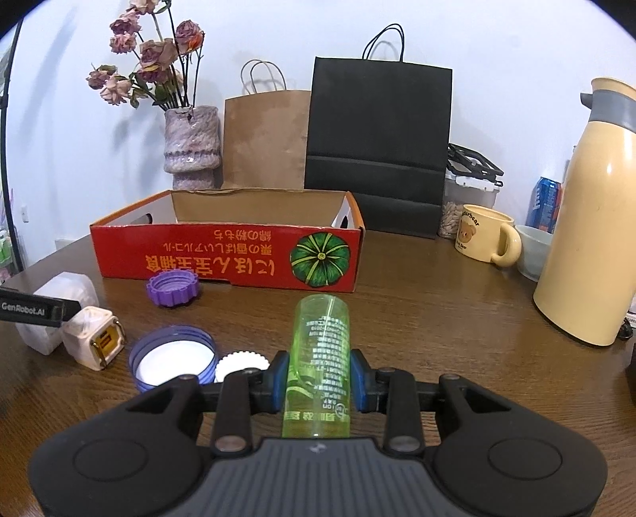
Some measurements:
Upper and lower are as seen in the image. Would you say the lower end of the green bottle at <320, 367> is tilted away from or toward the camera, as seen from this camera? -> toward
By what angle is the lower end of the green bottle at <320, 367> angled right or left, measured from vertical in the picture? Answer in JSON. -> {"direction": "left", "degrees": 3}
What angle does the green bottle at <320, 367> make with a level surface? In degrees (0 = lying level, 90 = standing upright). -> 24 deg
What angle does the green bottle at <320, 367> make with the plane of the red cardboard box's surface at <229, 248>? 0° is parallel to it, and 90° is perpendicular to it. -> 69 deg
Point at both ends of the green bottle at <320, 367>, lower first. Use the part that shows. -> <316, 439> and <325, 294>
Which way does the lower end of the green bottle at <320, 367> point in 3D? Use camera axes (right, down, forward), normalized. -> [-0.06, 0.72, -0.69]
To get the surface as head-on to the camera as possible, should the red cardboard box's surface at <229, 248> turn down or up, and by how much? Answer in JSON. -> {"turn": "up", "degrees": 25}
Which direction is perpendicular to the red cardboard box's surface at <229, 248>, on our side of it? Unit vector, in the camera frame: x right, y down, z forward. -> [-0.04, 0.43, -0.90]
